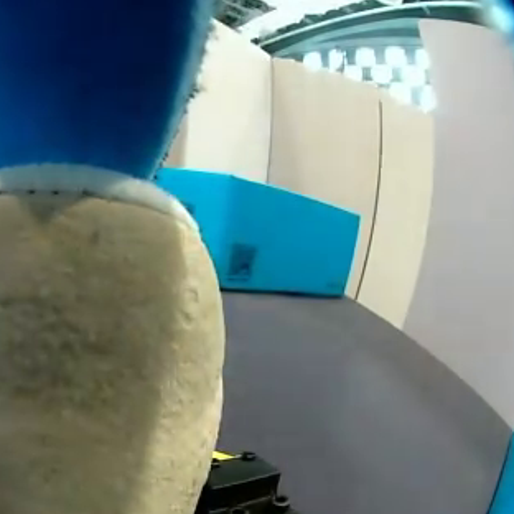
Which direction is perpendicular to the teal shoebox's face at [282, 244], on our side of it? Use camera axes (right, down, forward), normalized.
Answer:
[0.61, 0.29, -0.74]
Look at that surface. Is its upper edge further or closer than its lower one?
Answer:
Closer
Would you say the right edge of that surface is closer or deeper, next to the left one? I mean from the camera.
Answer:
Deeper
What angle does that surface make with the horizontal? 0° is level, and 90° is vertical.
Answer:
90°
